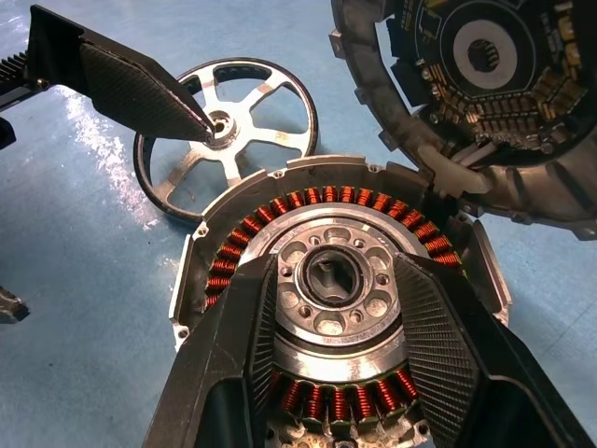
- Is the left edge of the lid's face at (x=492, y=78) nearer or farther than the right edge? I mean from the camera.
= farther
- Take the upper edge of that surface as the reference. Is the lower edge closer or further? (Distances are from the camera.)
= further
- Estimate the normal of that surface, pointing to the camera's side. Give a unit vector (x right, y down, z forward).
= (-0.77, 0.61, -0.18)
